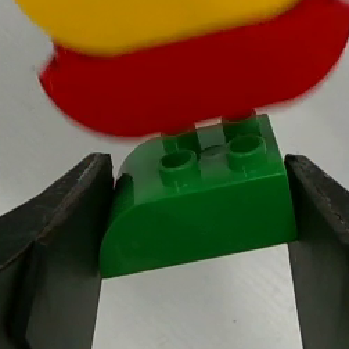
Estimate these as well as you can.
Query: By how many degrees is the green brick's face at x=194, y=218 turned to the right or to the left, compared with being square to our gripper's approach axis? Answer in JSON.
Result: {"direction": "right", "degrees": 4}
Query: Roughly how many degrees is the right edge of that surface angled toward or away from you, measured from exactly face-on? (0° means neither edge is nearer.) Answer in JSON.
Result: {"direction": "away", "degrees": 4}
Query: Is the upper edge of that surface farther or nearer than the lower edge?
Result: Nearer.
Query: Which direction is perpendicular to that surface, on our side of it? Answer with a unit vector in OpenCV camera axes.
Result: [0.02, 0.53, -0.85]
